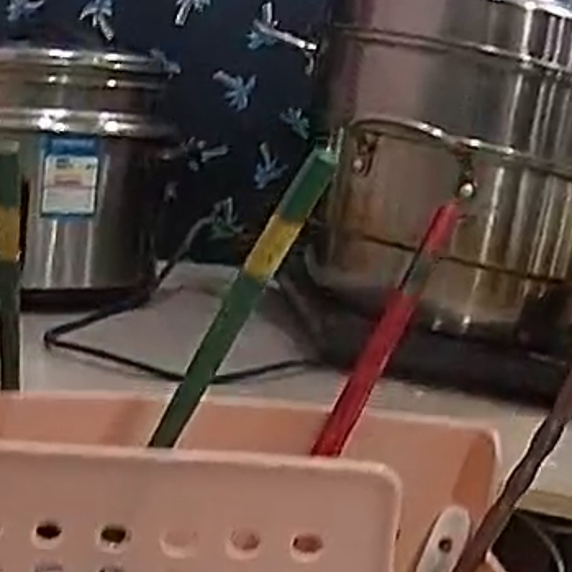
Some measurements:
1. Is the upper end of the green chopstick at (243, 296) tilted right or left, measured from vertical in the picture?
Right
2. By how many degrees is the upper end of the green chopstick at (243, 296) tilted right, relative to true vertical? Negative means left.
22
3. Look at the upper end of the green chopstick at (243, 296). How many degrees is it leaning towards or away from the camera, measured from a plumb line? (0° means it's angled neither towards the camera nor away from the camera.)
Away from the camera by 2°
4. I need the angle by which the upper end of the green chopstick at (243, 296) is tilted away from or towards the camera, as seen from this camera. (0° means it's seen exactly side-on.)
Towards the camera by 9°
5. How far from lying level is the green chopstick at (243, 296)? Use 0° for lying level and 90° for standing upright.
68°
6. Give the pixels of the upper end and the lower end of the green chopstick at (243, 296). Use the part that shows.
(332, 147) and (157, 449)
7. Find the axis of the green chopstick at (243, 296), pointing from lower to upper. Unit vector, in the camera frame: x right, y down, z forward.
x=0.49, y=-0.86, z=-0.12
